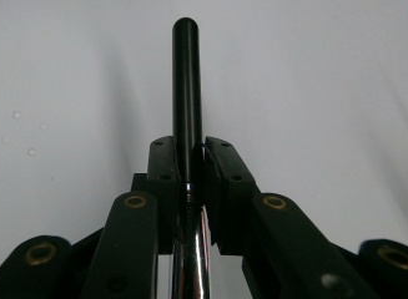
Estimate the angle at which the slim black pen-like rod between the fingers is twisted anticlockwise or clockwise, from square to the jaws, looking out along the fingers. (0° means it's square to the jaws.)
anticlockwise by 2 deg
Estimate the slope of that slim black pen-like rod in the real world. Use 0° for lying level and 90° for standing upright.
7 deg
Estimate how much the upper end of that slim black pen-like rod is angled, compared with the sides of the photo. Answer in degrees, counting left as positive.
2
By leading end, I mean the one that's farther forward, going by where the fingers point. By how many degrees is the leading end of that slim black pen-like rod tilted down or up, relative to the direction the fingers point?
up by 63 deg
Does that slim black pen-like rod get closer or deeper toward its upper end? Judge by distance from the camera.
deeper
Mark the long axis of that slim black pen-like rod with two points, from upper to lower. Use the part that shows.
<184, 18> and <191, 182>
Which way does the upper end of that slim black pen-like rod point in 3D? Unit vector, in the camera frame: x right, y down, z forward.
[-0.05, -0.99, 0.15]
